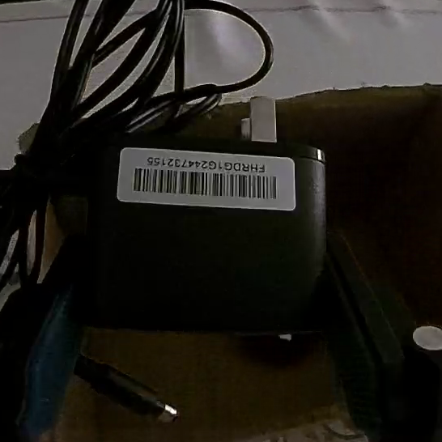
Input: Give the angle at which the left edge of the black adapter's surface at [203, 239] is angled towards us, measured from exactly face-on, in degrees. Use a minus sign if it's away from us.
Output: 6
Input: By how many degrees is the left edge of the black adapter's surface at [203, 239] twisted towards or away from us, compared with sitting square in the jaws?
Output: Towards by 5 degrees.
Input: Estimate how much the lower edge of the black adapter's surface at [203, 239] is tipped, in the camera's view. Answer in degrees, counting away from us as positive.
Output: 2
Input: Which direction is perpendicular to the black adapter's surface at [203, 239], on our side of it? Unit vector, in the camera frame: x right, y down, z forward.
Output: (0.14, 0.00, -0.99)
